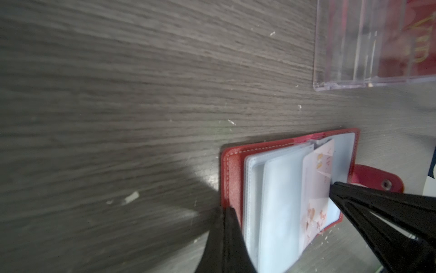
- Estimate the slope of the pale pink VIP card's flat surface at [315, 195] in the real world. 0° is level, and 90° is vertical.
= 1 degree
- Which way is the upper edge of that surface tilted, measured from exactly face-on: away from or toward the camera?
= Toward
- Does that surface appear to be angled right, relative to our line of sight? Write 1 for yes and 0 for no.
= 1
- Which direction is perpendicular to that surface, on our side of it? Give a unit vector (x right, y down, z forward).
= (0.46, 0.20, -0.87)
